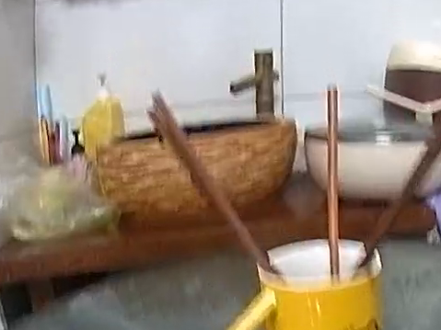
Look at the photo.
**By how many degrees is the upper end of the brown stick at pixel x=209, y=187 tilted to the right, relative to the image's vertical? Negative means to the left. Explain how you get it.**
Ends: upper x=148, y=99; lower x=272, y=273
Result: -35

